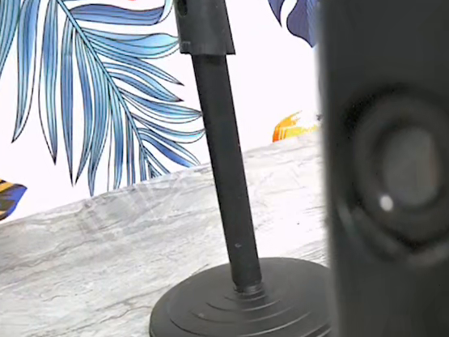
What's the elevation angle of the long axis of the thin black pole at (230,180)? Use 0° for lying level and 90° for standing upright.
86°.
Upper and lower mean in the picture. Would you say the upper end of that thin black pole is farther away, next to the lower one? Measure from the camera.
Nope.
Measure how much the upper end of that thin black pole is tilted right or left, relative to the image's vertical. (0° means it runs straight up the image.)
10° left.
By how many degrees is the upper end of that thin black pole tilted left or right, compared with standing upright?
2° right.
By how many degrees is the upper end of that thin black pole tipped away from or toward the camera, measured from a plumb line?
3° away.
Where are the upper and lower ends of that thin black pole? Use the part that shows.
(207,53) and (250,291)
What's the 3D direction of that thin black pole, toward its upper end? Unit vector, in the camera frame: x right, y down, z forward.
(-0.12, -0.97, -0.20)
